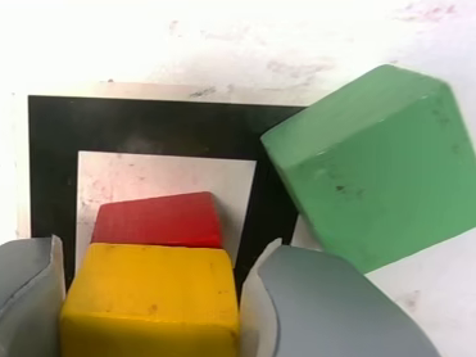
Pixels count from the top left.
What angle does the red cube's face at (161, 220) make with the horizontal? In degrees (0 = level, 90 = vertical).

89 degrees

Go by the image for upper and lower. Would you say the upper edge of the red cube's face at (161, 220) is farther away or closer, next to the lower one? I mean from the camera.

farther away

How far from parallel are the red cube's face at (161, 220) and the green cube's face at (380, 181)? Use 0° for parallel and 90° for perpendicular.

90 degrees

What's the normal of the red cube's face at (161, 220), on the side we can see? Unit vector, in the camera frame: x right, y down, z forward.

x=-0.01, y=-0.96, z=-0.29

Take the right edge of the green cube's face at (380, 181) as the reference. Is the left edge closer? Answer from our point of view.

yes

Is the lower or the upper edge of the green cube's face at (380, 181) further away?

lower

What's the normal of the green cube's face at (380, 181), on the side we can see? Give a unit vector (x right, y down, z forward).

x=0.13, y=0.29, z=-0.95

